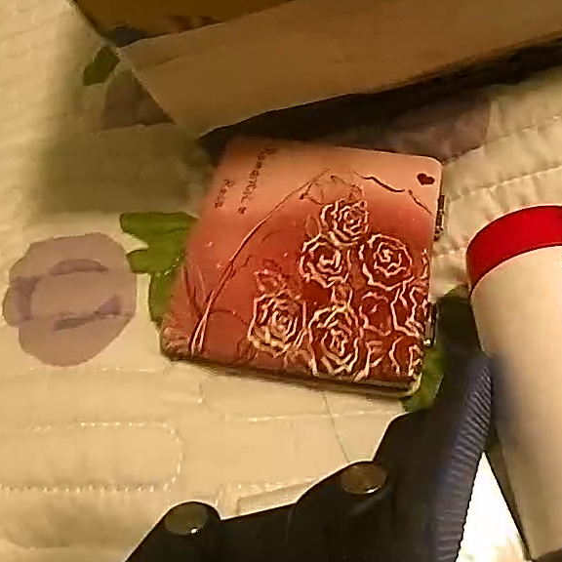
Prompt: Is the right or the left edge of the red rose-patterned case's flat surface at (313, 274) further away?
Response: left

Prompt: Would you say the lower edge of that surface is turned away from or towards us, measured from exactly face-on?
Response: towards

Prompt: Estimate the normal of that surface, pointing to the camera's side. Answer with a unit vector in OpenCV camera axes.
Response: [-0.18, -0.52, -0.84]

